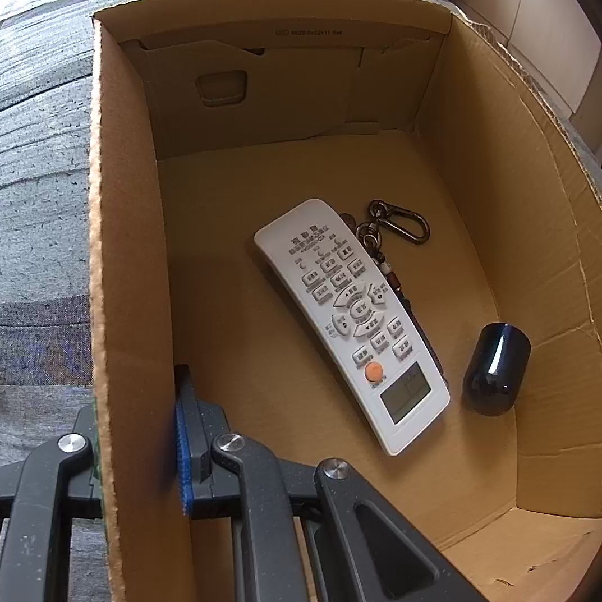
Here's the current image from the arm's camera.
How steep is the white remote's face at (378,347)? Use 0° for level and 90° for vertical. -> 8 deg
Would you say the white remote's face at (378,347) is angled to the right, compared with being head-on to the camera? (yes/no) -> Yes
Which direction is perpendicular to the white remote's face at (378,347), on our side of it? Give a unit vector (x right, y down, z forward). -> (0.24, -0.25, -0.94)
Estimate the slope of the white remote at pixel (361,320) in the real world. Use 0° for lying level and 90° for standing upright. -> 7 deg
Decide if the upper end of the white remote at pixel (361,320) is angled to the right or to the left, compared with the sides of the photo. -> To the left
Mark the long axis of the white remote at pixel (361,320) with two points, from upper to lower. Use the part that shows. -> (282,210) and (424,437)
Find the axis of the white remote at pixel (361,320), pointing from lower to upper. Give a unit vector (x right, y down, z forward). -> (-0.57, -0.82, 0.07)
